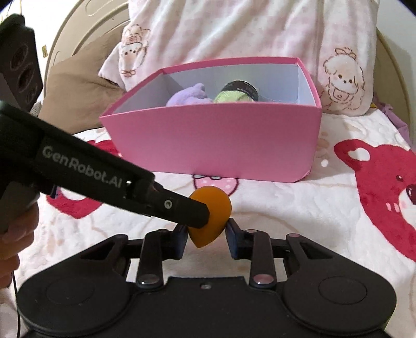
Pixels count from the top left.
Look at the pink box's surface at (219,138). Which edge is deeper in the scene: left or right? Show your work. Normal (right, down, forward): (-0.26, 0.70, -0.67)
Result: the left edge
